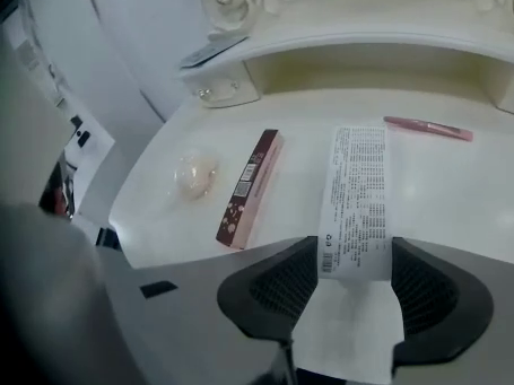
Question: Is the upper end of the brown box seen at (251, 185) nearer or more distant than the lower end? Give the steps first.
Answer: Ends: upper (276, 130); lower (229, 246)
Axis, lower to upper (right, down, forward): (0.33, -0.90, 0.29)
Result: more distant

